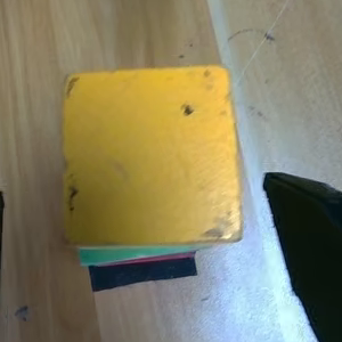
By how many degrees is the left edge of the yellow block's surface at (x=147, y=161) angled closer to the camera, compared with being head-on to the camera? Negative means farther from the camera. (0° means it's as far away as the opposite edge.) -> 2
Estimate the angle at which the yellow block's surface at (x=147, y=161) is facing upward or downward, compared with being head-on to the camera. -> Up by 11 degrees
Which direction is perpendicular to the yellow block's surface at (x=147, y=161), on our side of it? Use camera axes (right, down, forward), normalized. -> [0.08, -0.17, -0.98]
